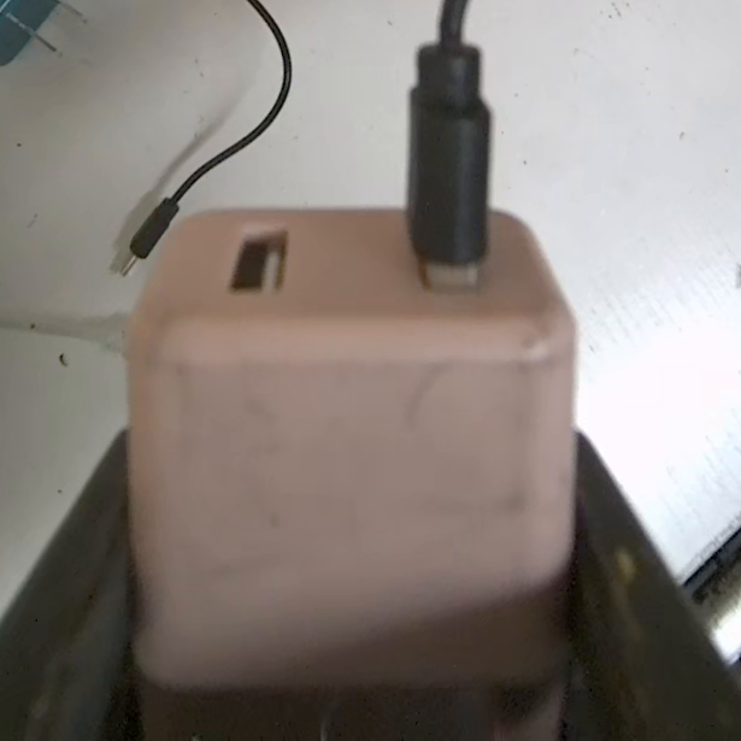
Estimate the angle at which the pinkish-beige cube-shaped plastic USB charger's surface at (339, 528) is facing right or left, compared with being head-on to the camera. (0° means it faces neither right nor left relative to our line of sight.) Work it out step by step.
Normal (right, down, forward): [0.04, 0.47, -0.88]
Result: Right by 1°
